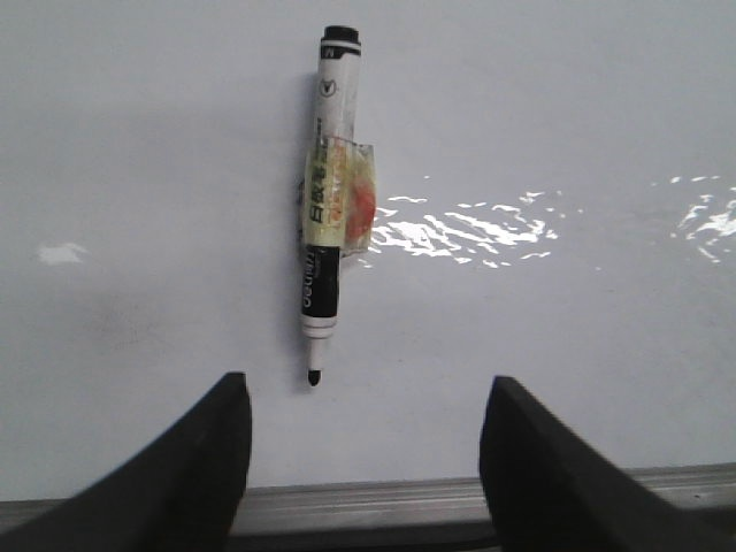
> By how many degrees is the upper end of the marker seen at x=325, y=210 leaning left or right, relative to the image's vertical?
Right by 4°
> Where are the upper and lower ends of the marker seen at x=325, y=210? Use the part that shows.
x=338, y=26 and x=312, y=385
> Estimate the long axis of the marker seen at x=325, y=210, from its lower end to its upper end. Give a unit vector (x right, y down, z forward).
x=0.08, y=-0.98, z=-0.19
